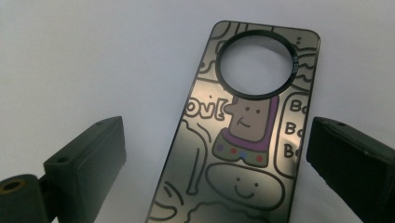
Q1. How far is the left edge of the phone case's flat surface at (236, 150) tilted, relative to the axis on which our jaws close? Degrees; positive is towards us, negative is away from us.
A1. -12

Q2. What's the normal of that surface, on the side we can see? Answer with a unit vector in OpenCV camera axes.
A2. (-0.20, -0.32, -0.93)

